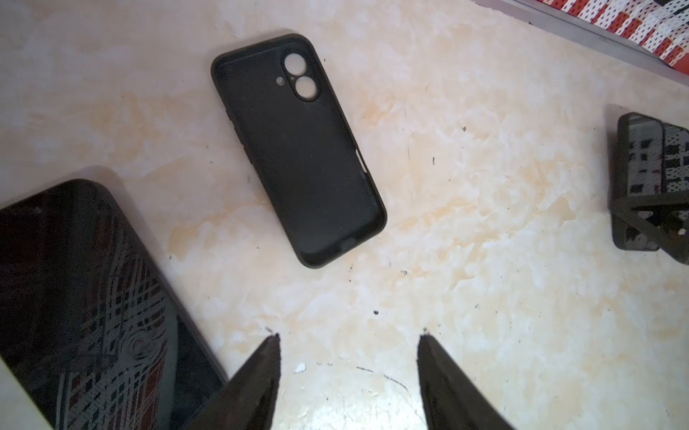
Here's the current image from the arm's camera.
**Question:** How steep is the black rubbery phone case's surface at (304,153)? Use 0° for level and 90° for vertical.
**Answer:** 0°

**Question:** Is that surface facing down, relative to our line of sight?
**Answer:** no

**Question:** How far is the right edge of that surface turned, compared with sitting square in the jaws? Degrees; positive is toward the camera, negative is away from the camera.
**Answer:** -17

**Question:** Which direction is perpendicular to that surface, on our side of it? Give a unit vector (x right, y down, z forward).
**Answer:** [0.28, -0.09, -0.95]

